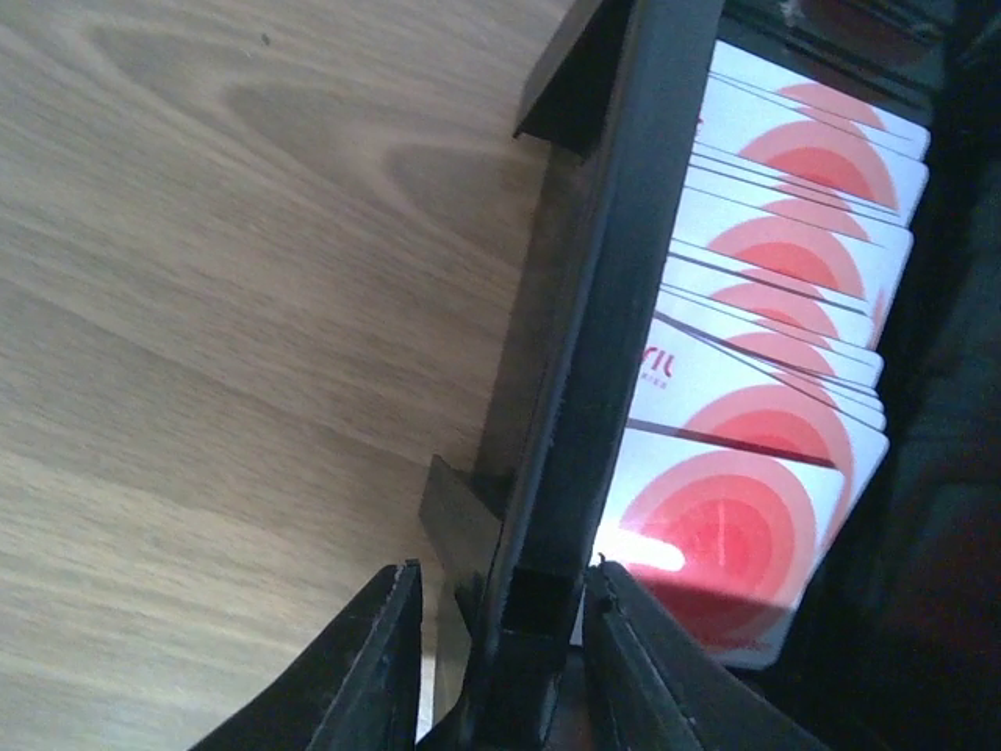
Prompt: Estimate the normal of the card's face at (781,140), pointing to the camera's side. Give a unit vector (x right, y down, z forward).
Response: [0.22, -0.02, -0.97]

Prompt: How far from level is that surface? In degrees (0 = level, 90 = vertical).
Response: 0 deg

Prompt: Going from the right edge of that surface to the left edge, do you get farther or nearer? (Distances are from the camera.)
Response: Nearer

